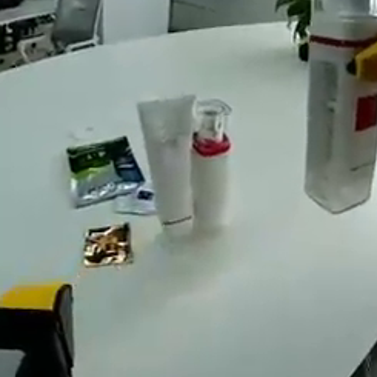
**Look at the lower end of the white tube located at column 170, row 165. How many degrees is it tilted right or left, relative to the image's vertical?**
6° right.

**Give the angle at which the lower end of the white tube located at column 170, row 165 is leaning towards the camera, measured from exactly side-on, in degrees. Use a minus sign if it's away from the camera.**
-36

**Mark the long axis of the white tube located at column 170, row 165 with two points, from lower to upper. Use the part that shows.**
column 179, row 233 and column 165, row 97

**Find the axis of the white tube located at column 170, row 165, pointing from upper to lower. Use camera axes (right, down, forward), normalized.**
(0.06, 0.78, 0.62)

